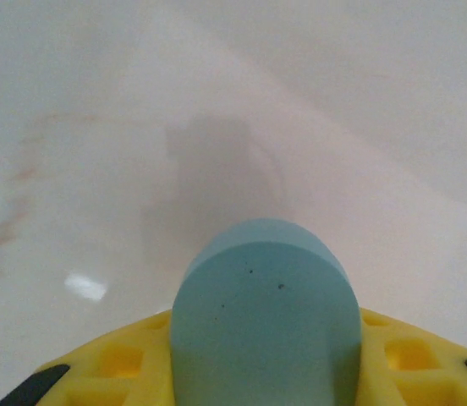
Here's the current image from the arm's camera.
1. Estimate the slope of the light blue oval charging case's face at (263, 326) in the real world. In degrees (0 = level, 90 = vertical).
9°.
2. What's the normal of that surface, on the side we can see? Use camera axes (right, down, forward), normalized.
[-0.05, 0.06, -1.00]
